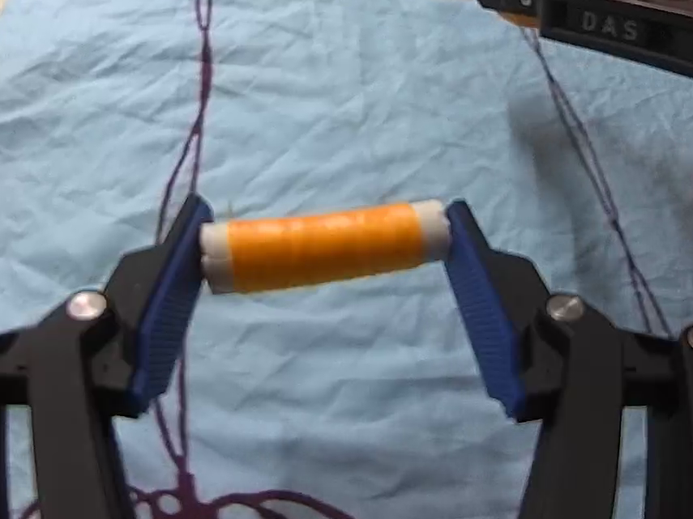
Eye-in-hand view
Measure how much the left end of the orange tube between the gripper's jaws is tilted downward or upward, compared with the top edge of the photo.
7 degrees down

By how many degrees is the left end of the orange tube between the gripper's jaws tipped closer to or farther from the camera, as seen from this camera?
7 degrees closer

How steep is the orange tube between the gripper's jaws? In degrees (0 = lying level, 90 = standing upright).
4 degrees

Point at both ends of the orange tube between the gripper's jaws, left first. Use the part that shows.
column 202, row 261 and column 448, row 230

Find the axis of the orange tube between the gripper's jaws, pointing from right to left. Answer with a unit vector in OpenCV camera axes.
(-0.98, 0.14, -0.16)

